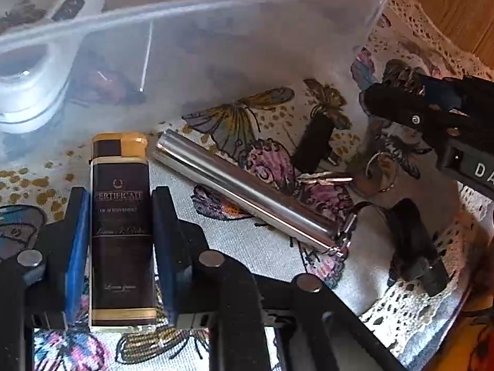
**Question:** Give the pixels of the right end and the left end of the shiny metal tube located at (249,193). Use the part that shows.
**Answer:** (340,245) and (157,140)

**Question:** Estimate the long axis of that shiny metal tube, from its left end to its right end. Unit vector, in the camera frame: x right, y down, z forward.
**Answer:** (0.87, 0.50, 0.07)

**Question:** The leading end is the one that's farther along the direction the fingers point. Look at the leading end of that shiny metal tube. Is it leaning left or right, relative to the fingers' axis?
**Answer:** left

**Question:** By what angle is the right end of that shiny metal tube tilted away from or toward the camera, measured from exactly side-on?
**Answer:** away by 6°

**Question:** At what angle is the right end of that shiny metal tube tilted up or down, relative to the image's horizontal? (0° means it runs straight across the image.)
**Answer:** down by 30°

